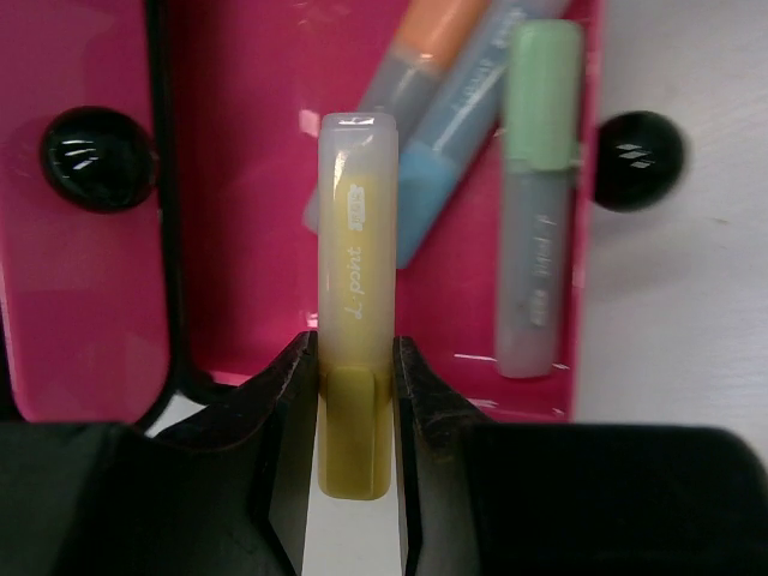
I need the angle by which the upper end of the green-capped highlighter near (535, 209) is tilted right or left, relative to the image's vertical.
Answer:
3 deg right.
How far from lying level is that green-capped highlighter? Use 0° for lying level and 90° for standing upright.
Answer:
7 deg.
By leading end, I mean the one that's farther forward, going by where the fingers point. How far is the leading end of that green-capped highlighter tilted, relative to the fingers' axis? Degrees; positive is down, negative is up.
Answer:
-55
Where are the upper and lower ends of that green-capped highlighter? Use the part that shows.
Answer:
(546, 19) and (525, 379)
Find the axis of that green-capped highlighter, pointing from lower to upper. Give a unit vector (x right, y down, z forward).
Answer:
[-0.03, -0.96, -0.27]
